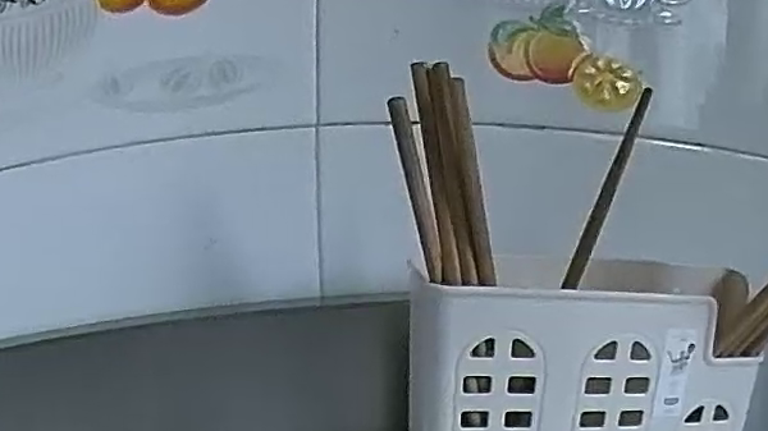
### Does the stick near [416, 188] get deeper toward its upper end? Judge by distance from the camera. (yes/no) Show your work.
Ends: upper [394, 96]; lower [437, 280]
Axis, lower to upper (right, down, forward): (-0.22, -0.82, -0.53)
Result: no

